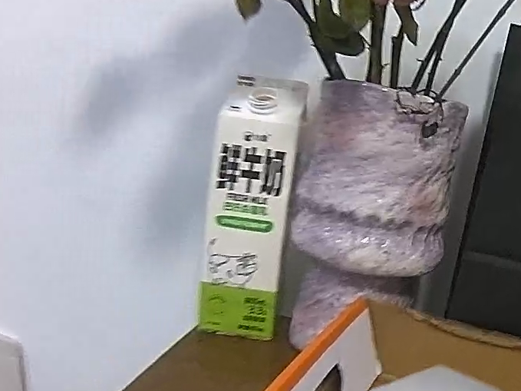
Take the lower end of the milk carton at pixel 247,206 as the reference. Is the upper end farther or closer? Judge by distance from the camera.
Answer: closer
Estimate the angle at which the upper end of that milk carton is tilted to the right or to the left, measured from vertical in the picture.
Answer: to the right by 7°
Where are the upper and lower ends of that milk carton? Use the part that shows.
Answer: 266,77 and 236,336
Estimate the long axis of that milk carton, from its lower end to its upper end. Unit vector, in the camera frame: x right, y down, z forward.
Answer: x=0.11, y=-0.98, z=-0.17
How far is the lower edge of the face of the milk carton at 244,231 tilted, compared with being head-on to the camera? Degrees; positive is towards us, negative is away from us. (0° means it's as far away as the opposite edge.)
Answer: -13
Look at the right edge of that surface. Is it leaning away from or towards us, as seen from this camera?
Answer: towards us
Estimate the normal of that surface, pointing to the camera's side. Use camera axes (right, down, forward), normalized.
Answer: x=-0.17, y=0.16, z=-0.97
